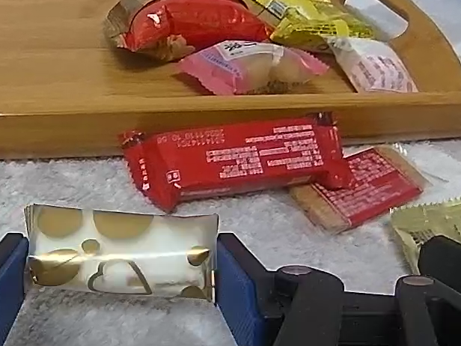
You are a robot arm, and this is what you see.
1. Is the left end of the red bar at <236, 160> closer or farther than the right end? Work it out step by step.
Ends: left <125, 175>; right <347, 143>
Axis, right to left (right, down, forward): (-0.95, 0.14, -0.28)
Result: closer
